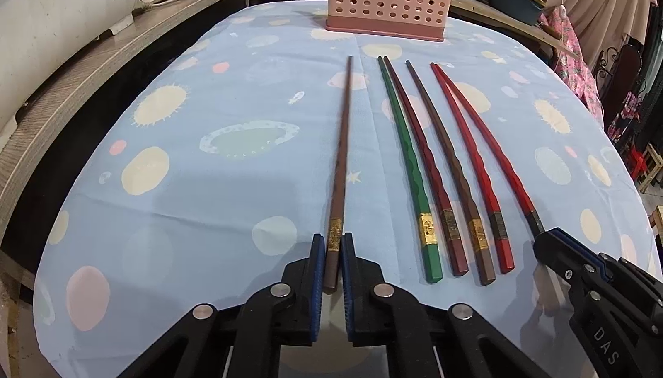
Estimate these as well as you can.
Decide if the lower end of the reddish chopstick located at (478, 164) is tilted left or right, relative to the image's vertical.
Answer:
right
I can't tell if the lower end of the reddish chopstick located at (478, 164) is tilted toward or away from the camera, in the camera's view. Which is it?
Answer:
toward
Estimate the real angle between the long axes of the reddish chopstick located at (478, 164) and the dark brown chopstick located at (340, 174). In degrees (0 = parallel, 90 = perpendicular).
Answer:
1°
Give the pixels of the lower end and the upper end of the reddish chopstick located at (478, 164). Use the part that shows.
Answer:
(507, 272) and (431, 62)
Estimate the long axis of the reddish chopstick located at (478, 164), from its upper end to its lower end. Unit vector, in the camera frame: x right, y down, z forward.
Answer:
(-0.07, 0.81, -0.58)
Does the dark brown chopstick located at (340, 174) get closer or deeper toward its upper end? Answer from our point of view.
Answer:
deeper
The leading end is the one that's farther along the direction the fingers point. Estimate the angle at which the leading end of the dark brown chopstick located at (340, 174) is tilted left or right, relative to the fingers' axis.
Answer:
6° right
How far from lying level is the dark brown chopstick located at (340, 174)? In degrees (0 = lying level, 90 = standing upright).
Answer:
1°
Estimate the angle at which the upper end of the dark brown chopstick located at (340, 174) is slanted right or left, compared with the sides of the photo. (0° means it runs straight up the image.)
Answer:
5° right
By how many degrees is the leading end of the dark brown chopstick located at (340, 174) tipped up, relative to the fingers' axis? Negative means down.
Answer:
35
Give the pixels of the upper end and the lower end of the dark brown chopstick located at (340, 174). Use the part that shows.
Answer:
(350, 56) and (329, 293)
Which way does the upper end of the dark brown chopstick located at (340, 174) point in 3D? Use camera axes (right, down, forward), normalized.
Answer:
(0.09, -0.80, 0.59)
